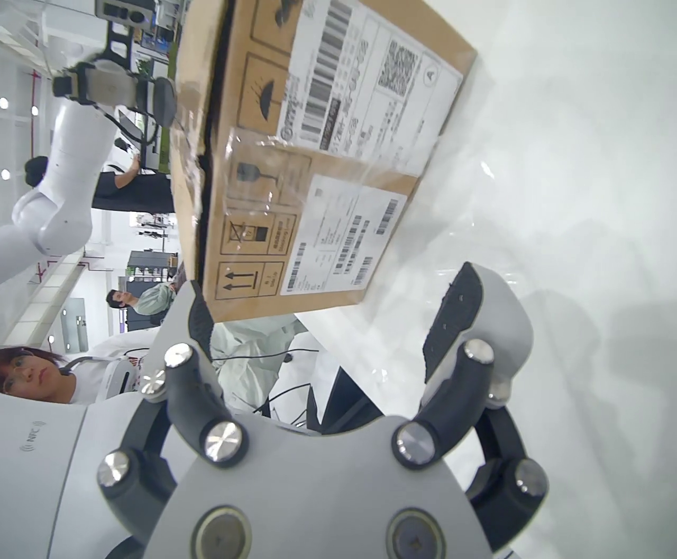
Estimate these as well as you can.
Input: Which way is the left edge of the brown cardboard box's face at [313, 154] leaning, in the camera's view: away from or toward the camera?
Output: toward
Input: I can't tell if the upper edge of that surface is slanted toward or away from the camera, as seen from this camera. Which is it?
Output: toward
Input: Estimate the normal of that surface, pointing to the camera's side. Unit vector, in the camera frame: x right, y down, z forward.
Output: (0.49, 0.60, -0.63)
